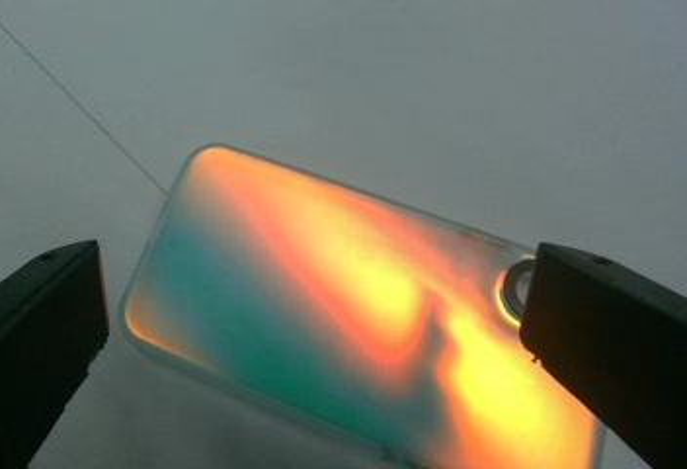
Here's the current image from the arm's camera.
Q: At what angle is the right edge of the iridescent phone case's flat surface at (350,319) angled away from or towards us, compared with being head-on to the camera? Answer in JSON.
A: {"direction": "away", "degrees": 5}
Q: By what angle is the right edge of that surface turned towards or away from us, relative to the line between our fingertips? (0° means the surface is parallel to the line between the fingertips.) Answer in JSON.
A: {"direction": "towards", "degrees": 6}
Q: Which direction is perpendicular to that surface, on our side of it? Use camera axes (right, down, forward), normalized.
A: [0.07, -0.23, -0.97]
